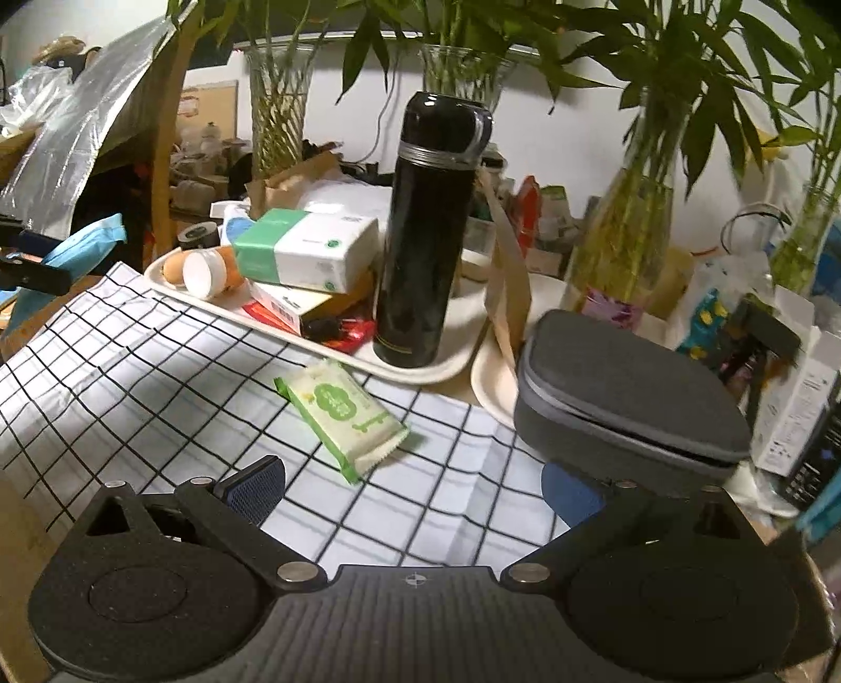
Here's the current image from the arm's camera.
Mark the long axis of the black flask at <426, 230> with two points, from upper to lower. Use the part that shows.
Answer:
<448, 96> and <404, 367>
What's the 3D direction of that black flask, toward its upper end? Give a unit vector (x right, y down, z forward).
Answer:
(0.14, -0.77, -0.62)
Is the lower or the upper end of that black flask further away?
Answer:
Lower
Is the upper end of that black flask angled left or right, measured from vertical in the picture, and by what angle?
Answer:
Right by 9 degrees
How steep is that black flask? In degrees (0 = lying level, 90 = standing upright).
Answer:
89 degrees
